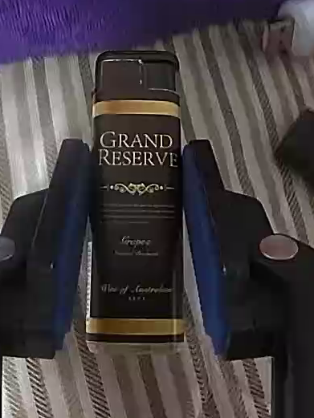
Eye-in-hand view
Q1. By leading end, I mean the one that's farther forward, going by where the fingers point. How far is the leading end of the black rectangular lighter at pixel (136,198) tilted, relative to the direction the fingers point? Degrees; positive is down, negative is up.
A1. -47

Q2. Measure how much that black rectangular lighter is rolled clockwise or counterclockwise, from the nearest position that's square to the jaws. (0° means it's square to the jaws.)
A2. Clockwise by 2 deg

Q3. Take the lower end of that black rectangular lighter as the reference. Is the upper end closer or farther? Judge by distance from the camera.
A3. Farther

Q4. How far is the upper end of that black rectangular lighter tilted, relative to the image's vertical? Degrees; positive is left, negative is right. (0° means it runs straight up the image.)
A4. -1

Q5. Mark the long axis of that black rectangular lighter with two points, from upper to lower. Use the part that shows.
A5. (140,49) and (132,345)

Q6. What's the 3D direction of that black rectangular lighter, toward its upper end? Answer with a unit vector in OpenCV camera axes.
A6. x=0.01, y=-0.99, z=0.11

